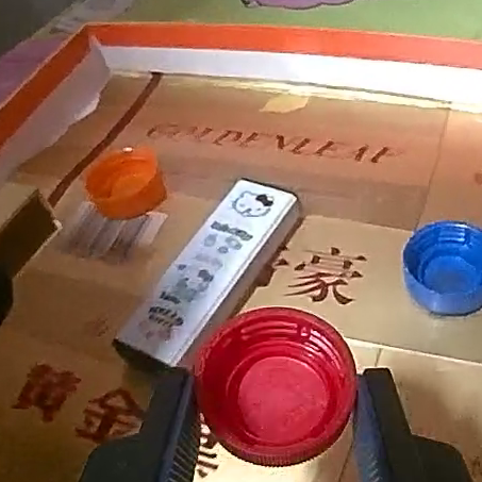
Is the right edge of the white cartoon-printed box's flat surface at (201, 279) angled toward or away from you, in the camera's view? Toward.
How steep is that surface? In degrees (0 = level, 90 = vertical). 3 degrees.
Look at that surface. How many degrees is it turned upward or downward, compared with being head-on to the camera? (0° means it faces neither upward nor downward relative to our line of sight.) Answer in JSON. {"direction": "up", "degrees": 39}
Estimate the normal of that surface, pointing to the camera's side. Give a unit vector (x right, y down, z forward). [-0.20, -0.65, -0.73]
